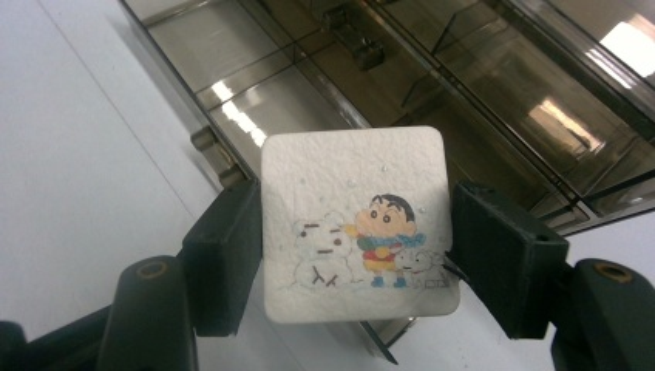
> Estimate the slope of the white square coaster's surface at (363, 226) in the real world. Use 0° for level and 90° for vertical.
16°.
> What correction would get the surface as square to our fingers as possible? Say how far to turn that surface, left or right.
Turn it 1° right.
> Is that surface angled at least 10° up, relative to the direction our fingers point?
Yes.
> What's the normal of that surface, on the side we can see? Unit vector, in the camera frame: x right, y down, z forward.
x=-0.01, y=-0.13, z=-0.99
